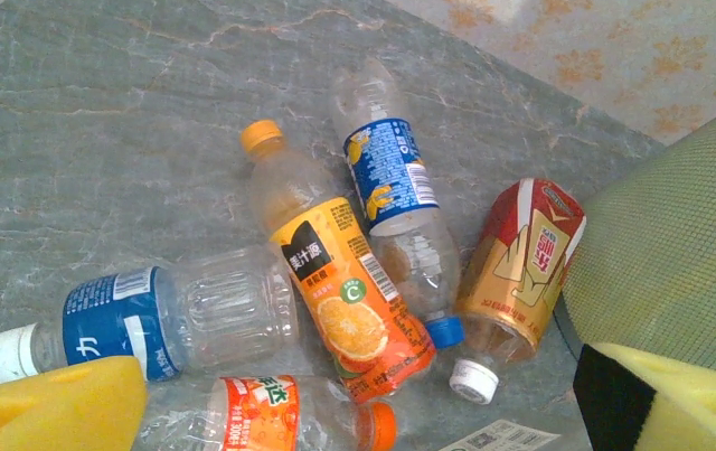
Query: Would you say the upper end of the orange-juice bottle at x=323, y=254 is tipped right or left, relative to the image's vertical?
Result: Left
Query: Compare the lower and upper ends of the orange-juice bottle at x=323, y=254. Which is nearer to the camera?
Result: The lower end
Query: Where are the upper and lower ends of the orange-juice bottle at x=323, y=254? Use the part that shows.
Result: x=248, y=126 and x=401, y=386
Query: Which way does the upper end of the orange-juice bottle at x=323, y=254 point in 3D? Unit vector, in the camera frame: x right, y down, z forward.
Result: [-0.52, -0.83, 0.22]
